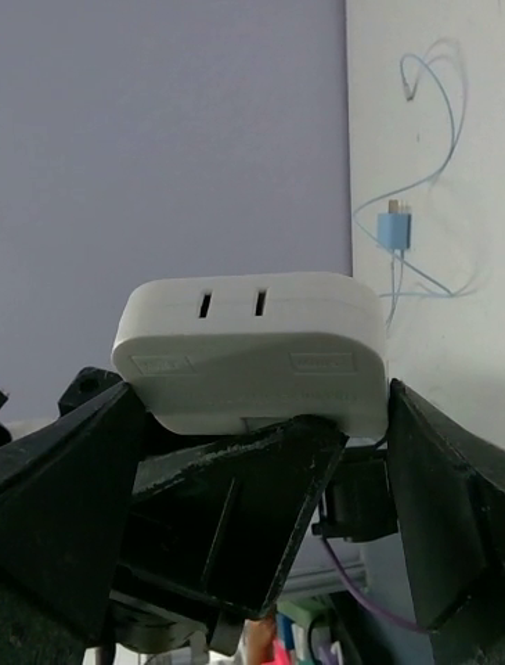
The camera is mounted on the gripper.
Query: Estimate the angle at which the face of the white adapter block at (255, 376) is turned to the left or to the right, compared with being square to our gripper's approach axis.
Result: Left by 4°
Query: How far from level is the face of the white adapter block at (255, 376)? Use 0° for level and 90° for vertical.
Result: 75°
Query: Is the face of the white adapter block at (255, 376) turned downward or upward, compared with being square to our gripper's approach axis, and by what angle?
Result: Down by 1°
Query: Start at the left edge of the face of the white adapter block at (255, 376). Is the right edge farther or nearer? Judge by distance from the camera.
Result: Nearer
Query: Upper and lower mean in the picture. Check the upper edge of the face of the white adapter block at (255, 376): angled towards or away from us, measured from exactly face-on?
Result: Towards
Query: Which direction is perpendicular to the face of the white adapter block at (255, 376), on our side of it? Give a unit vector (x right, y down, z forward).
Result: [-0.12, 0.78, -0.61]
